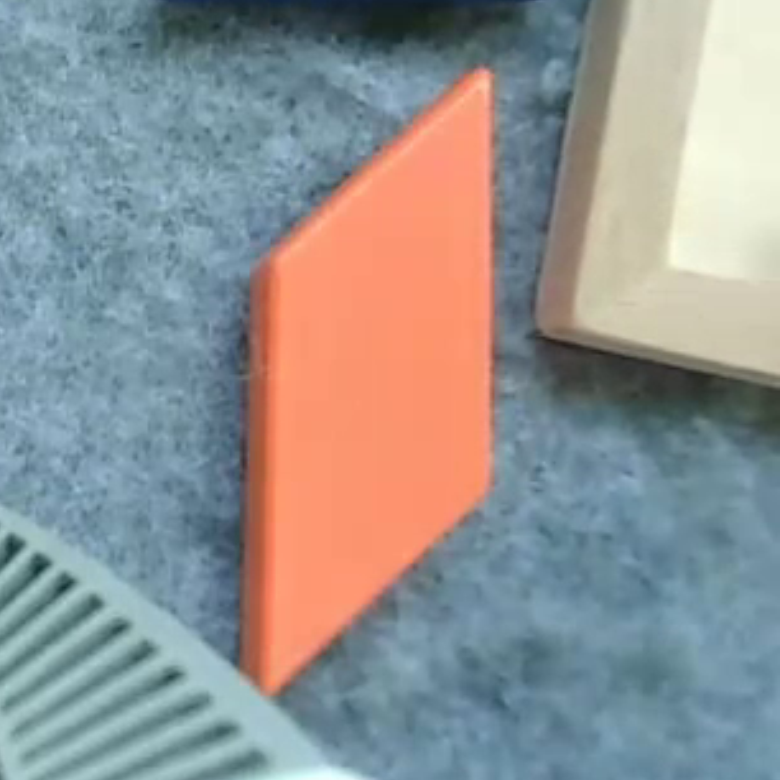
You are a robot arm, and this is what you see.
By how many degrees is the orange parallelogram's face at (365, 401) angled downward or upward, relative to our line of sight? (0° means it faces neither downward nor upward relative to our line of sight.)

0°.

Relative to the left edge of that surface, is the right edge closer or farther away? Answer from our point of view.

Farther away.

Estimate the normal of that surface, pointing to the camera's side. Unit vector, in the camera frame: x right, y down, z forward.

x=0.37, y=-0.01, z=-0.93

